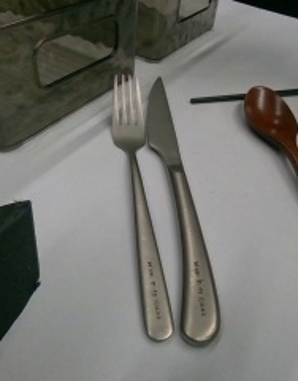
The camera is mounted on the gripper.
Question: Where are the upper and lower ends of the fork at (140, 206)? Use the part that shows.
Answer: (120, 75) and (161, 340)

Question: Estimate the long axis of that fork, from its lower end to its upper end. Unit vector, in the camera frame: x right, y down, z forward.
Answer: x=-0.13, y=-0.71, z=0.69

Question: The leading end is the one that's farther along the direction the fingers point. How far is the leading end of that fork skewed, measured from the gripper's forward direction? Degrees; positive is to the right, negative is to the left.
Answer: -12

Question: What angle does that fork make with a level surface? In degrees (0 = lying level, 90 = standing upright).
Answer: 0 degrees

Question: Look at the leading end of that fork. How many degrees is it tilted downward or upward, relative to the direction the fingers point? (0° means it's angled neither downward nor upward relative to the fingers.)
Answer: 29 degrees upward

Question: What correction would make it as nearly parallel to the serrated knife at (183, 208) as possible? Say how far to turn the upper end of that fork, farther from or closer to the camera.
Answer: 0 degrees

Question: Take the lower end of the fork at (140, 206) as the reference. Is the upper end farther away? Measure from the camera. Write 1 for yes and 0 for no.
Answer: 1

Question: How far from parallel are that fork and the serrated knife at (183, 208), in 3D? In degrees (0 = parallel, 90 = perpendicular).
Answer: 1 degree

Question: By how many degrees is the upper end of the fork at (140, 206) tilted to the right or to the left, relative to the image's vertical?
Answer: 9 degrees to the left

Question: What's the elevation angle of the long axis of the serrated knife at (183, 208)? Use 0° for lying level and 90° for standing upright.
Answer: 0 degrees

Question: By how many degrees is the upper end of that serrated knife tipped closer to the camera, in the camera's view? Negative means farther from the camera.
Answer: -47

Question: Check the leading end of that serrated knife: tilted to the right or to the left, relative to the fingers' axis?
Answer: to the left

